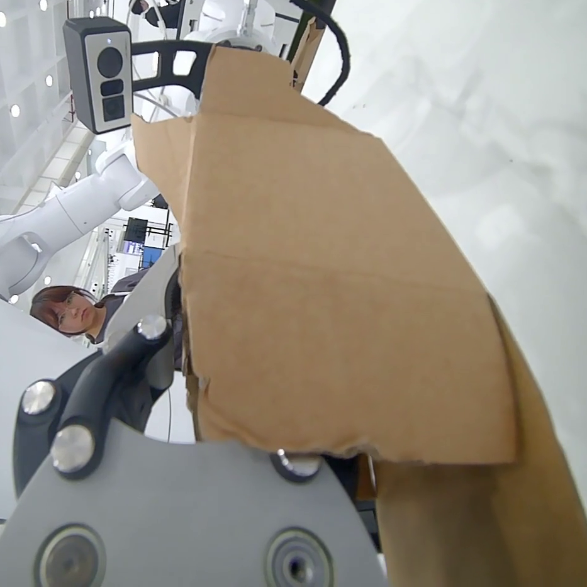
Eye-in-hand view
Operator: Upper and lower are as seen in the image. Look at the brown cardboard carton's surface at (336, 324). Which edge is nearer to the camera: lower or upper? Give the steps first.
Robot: Normal (right, down, forward): x=0.32, y=-0.46, z=-0.83
Result: Lower
